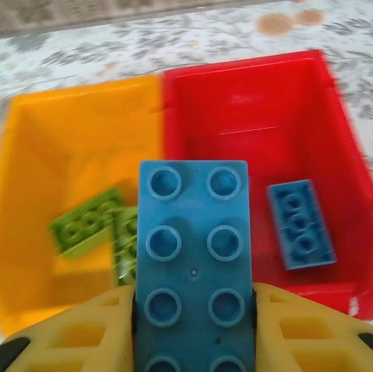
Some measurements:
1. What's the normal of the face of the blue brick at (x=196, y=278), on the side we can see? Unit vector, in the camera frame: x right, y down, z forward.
x=-0.03, y=-0.19, z=-0.98
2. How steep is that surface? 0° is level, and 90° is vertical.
17 degrees
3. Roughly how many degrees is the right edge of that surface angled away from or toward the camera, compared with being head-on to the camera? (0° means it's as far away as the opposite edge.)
0 degrees
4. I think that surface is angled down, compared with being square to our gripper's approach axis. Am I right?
no
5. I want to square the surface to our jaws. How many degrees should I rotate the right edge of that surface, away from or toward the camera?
turn it away from the camera by 1 degree
